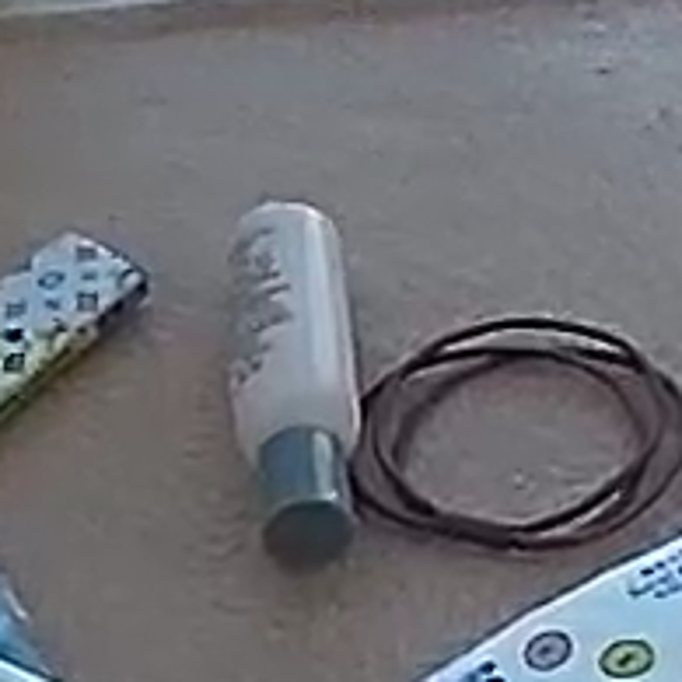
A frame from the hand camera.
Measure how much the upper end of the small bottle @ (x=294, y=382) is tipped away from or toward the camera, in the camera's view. away by 43°
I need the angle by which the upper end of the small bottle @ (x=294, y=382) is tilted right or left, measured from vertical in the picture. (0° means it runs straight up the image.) left by 4°
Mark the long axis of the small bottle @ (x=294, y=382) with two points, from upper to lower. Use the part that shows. (x=282, y=200) and (x=307, y=565)
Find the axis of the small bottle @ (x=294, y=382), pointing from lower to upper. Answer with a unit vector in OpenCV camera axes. x=-0.06, y=-0.72, z=0.69
